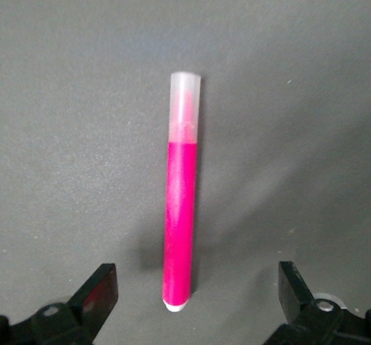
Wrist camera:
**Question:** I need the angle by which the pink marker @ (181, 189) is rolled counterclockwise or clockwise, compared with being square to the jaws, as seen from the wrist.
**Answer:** 4° clockwise.

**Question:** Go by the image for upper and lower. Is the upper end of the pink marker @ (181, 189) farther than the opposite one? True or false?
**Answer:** False.

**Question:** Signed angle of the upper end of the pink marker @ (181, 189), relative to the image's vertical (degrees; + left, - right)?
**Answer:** -3

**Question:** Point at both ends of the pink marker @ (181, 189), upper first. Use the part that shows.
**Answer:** (186, 72) and (175, 311)

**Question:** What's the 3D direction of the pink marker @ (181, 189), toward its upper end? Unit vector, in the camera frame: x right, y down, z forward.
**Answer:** (0.05, -0.99, -0.09)

